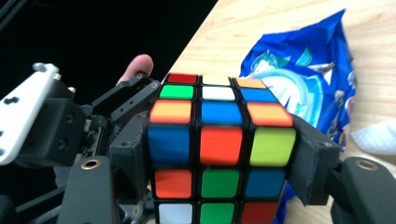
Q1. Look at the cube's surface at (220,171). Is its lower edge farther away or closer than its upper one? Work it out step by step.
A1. Normal (right, down, forward): [0.03, 0.38, -0.92]
Result: farther away

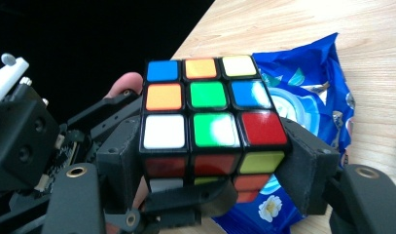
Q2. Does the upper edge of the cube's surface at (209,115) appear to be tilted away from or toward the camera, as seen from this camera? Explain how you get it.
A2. Normal (right, down, forward): [0.03, -0.60, -0.80]
Result: away

